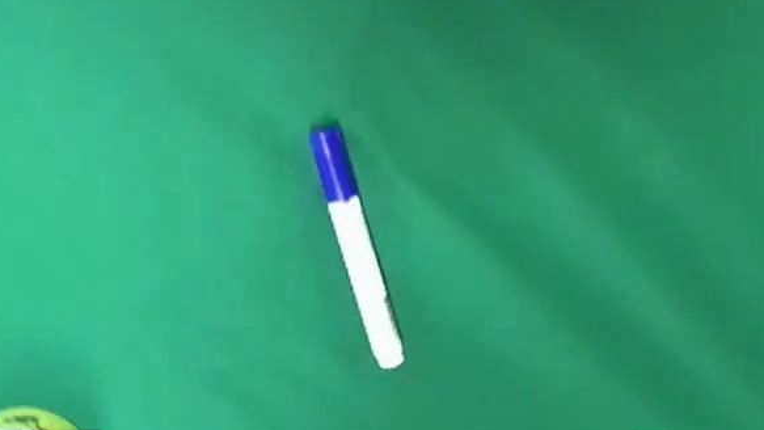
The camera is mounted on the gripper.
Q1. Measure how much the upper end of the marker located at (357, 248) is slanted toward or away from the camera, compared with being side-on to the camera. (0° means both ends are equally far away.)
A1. 15° toward the camera

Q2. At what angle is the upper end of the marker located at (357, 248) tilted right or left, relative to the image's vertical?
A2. 16° left

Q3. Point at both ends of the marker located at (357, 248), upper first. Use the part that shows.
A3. (323, 126) and (392, 368)

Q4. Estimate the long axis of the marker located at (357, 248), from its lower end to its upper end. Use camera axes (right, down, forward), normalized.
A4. (-0.27, -0.94, -0.23)

